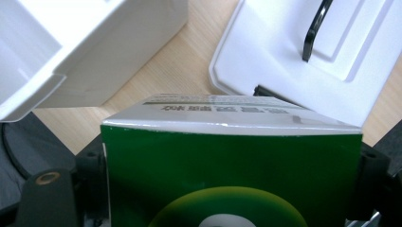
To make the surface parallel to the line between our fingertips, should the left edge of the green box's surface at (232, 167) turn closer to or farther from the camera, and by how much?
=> Turn it closer to the camera by 1 deg
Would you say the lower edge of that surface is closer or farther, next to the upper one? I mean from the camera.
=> Farther
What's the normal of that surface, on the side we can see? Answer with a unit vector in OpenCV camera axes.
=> x=-0.01, y=0.17, z=-0.98
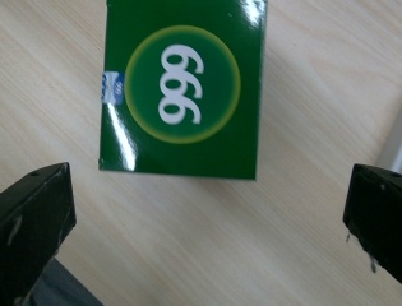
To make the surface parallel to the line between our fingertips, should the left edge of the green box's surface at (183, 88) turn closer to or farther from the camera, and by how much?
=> Turn it closer to the camera by 6 deg
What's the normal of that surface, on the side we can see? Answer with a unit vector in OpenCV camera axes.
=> x=-0.03, y=0.04, z=-1.00
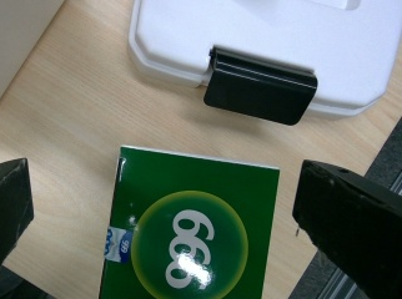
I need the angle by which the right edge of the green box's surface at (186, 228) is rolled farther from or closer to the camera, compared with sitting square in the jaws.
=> Farther by 1 deg
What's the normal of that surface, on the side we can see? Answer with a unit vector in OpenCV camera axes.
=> x=0.25, y=0.00, z=-0.97
